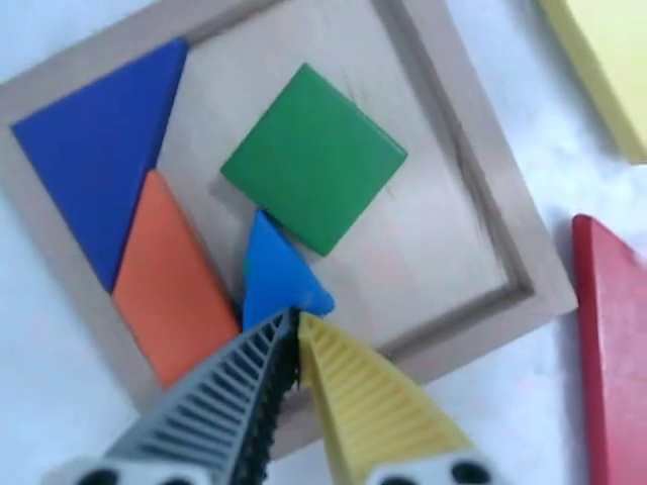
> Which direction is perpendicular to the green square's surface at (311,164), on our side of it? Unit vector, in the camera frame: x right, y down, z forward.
[0.04, 0.10, -0.99]
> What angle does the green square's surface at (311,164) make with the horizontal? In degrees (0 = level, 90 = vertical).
5°
